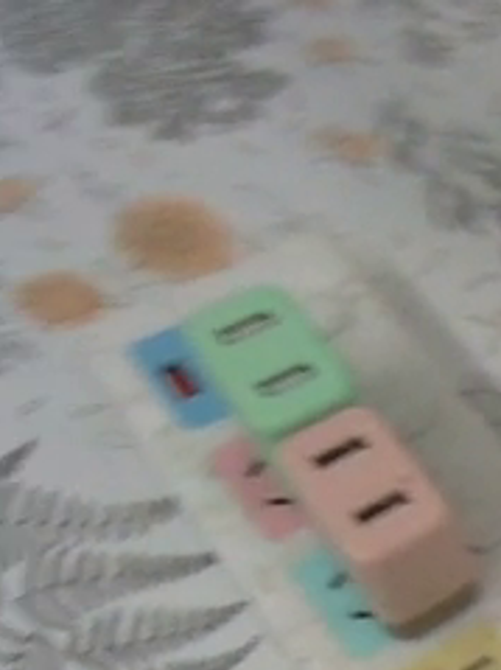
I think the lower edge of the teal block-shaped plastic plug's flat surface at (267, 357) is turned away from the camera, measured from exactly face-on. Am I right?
no
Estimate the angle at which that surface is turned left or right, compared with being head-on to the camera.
18° left
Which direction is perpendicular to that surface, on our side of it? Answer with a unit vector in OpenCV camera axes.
x=-0.26, y=-0.60, z=-0.75
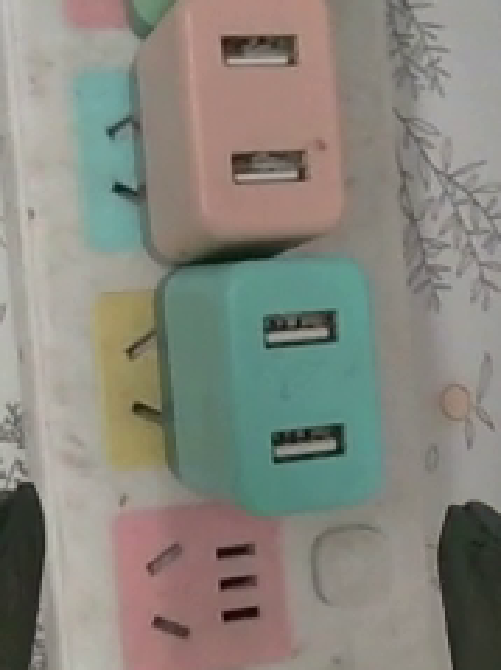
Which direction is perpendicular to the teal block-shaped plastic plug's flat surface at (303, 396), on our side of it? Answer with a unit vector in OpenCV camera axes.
x=0.32, y=0.01, z=-0.95
